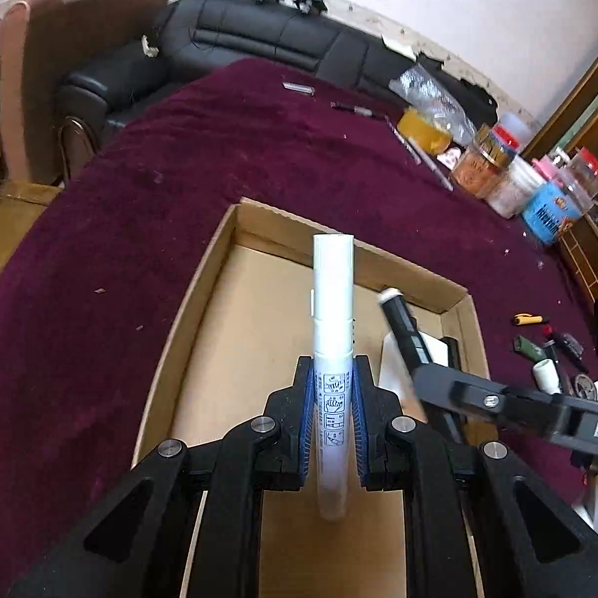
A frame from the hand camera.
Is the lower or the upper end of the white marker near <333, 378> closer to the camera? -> Upper.
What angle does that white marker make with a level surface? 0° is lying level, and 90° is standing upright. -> 41 degrees.
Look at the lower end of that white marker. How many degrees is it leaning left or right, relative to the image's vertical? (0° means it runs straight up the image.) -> Left by 1 degree.
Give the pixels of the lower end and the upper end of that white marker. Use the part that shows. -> <331, 520> and <335, 233>
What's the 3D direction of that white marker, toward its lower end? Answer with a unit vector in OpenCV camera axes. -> (0.01, 0.98, 0.21)
